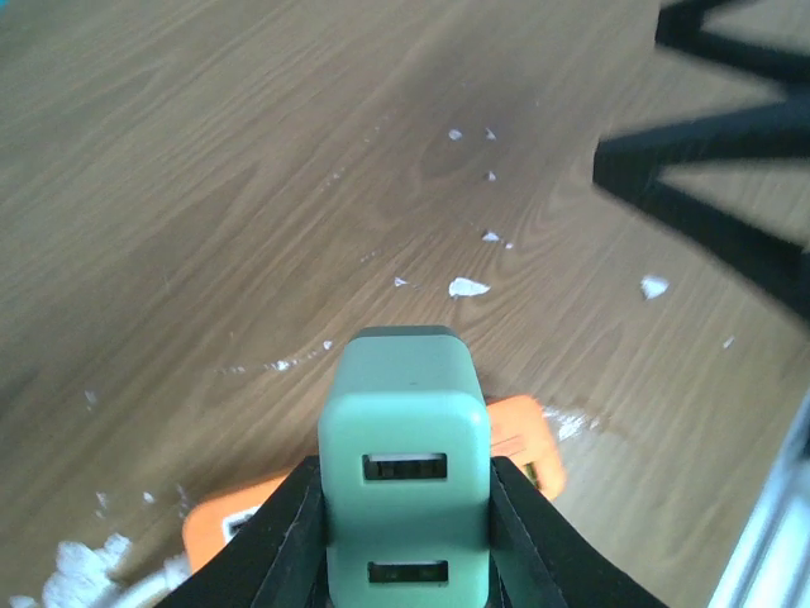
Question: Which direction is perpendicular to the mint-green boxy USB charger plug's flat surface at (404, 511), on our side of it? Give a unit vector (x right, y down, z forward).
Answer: x=0.00, y=0.15, z=-0.99

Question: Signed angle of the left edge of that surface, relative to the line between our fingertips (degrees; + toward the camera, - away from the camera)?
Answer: 0

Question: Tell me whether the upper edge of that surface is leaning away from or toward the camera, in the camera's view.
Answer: Toward the camera.

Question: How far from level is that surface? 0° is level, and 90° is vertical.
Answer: 26 deg.

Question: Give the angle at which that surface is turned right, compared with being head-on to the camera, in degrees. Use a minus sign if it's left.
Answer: 0

